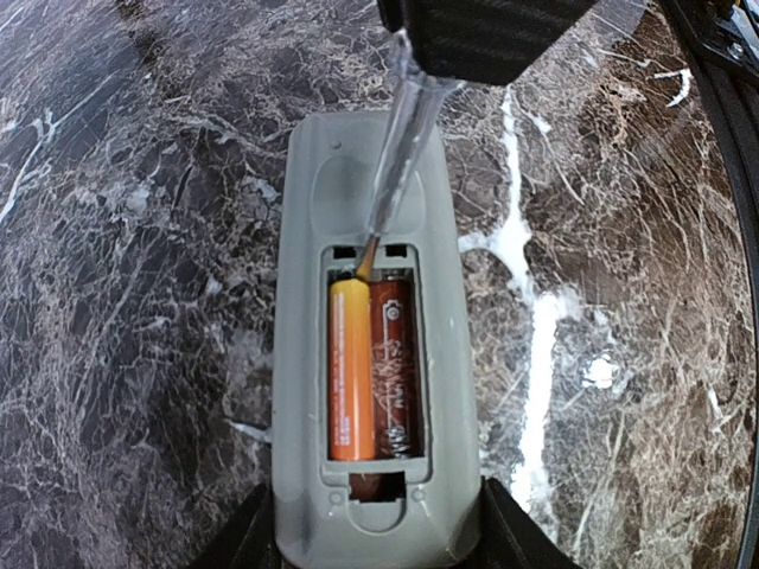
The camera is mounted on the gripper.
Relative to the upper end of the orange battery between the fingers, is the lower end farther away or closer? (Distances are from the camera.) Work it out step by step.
Ends: lower column 353, row 460; upper column 347, row 279
Axis, upper to lower (right, down, forward): x=0.05, y=0.94, z=-0.34
Result: Closer.
